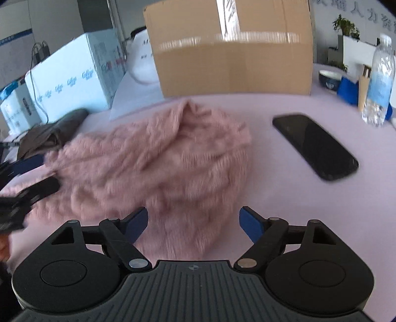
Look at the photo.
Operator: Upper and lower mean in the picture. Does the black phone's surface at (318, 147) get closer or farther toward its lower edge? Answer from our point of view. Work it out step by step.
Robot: Normal (right, down, forward): [-0.19, -0.75, -0.63]
Result: closer
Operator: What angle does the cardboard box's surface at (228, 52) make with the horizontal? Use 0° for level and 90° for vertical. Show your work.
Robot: Normal (right, down, forward): [-0.20, 0.64, -0.74]
Up: [-0.15, -0.76, -0.63]
Result: 90°
